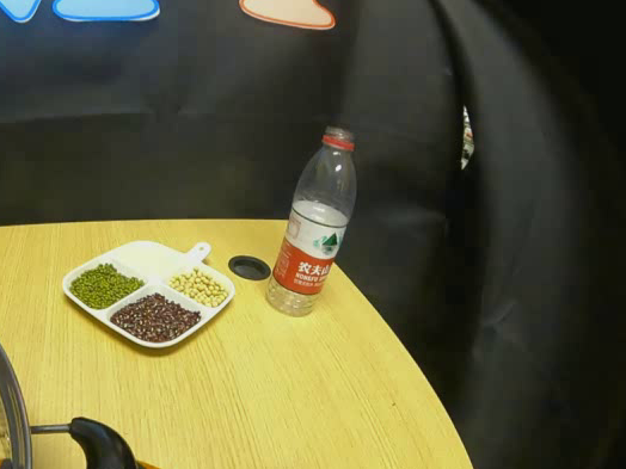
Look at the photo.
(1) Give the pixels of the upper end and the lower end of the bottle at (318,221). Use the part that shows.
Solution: (339,128) and (284,313)
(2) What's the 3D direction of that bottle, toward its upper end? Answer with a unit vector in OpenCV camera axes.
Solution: x=0.30, y=-0.92, z=-0.24
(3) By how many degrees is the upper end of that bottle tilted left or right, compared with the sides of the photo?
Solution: 16 degrees right.
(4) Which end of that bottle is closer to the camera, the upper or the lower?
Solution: The upper end.
